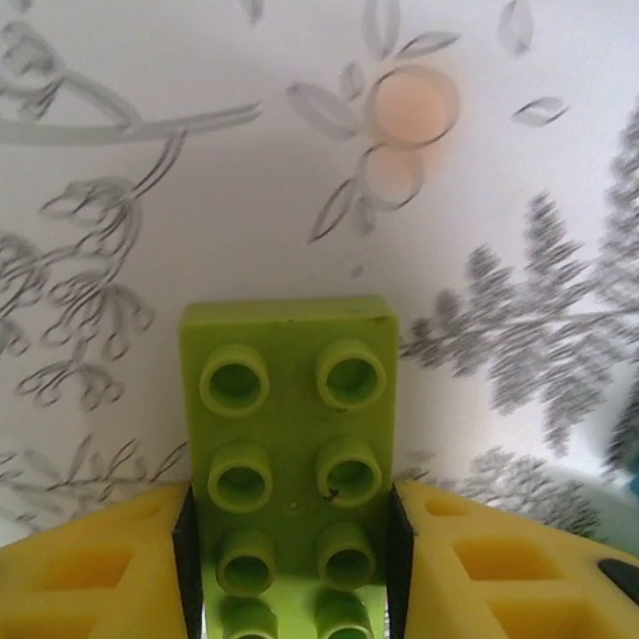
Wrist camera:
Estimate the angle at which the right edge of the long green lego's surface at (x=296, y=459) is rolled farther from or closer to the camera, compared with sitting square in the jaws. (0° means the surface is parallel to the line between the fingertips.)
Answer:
Farther by 2 degrees.
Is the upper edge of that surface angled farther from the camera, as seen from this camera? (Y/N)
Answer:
N
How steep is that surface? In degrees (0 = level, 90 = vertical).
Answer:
3 degrees.
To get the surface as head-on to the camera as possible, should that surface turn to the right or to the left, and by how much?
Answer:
Turn it left by 4 degrees.
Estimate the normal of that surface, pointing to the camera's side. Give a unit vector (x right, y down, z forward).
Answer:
[0.10, 0.30, -0.95]
